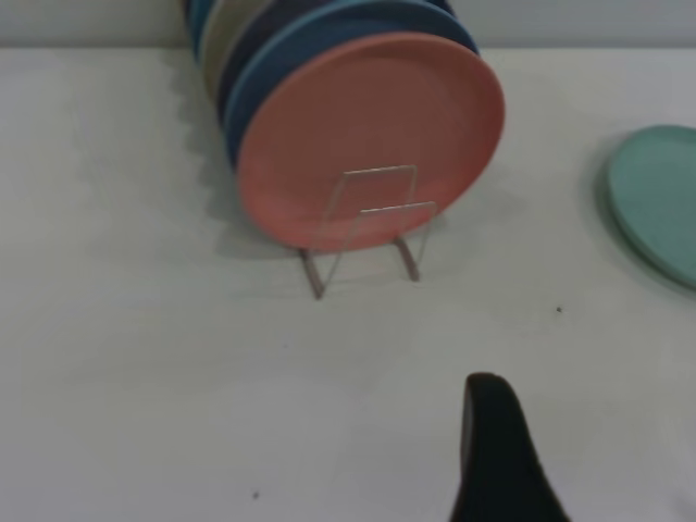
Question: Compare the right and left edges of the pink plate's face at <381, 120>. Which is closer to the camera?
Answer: Left

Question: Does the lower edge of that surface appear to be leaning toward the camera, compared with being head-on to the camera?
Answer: No

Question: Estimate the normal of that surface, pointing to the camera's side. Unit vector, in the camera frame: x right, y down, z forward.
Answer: [0.29, 0.78, -0.55]

